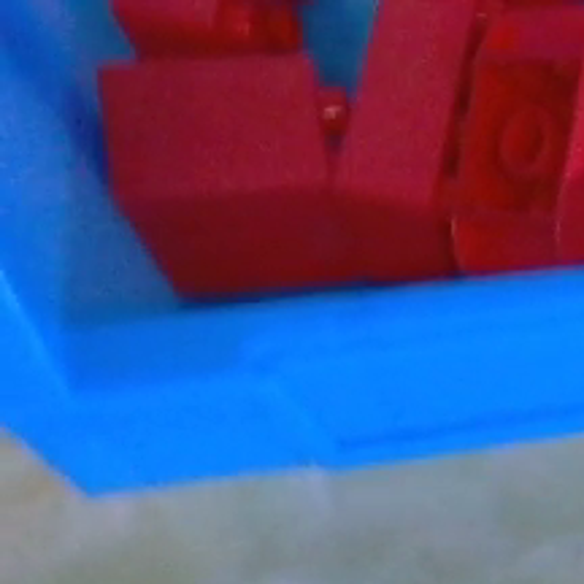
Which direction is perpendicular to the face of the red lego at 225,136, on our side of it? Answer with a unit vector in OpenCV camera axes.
(-0.23, -0.52, -0.82)
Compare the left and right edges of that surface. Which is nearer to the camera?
Right
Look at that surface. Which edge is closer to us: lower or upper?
Lower
